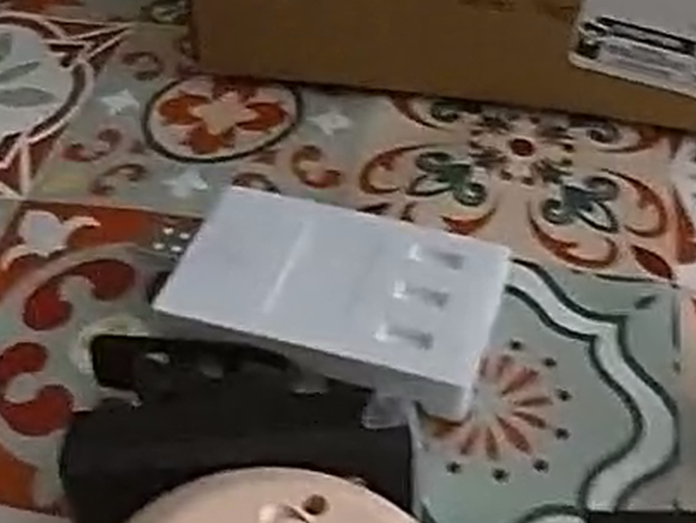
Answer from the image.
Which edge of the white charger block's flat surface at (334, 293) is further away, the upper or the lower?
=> the upper edge
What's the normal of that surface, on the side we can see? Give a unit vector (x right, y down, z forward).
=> (0.02, -0.72, -0.69)
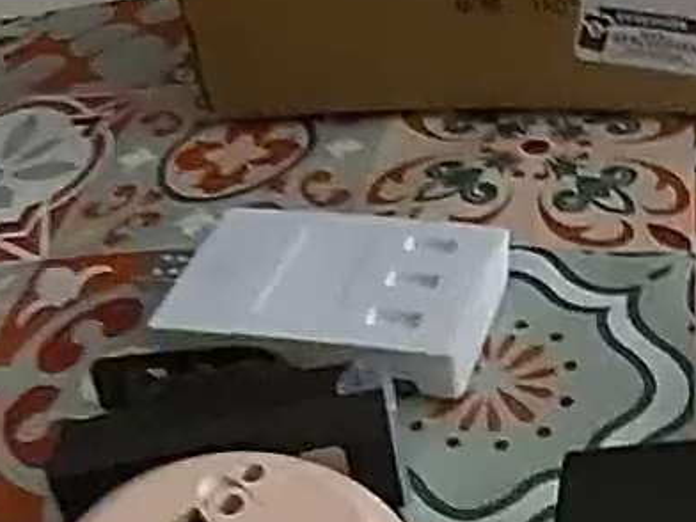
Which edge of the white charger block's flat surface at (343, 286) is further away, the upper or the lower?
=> the upper edge
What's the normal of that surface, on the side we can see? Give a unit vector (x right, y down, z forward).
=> (-0.14, -0.79, -0.60)
